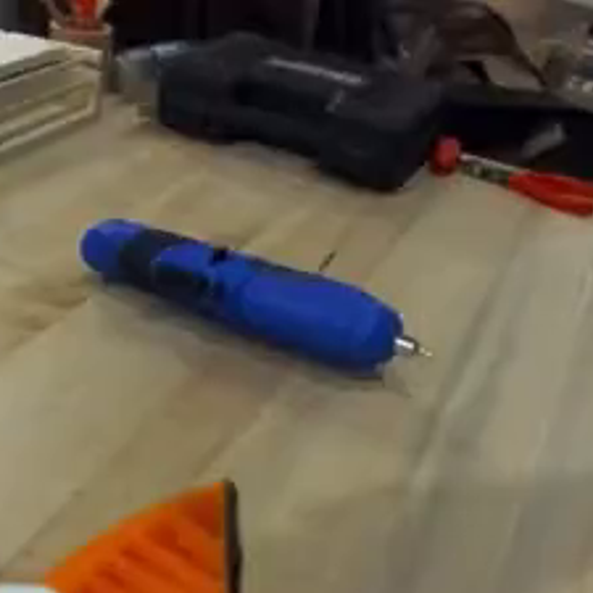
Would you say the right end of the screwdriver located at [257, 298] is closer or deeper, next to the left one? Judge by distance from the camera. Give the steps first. Ends: right [428, 359]; left [83, 236]
Axis, left to right (right, down, forward): x=0.89, y=0.31, z=-0.32
Result: closer
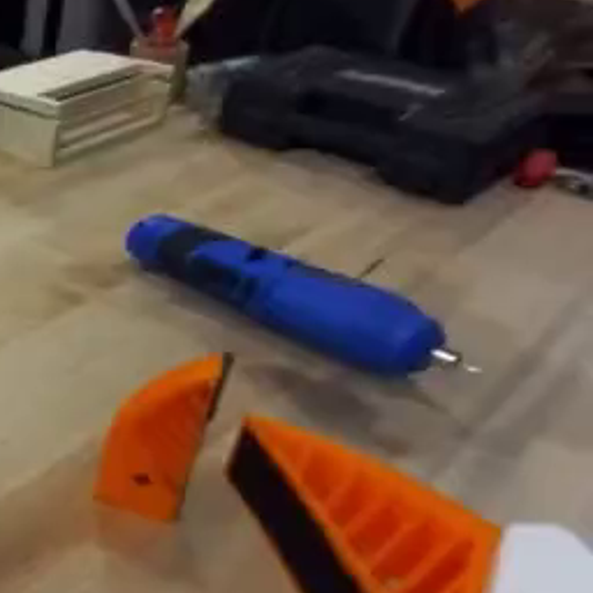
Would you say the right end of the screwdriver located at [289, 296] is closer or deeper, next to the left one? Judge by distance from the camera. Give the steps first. Ends: right [470, 377]; left [133, 225]
Axis, left to right (right, down, forward): x=0.83, y=0.44, z=-0.35
Result: closer
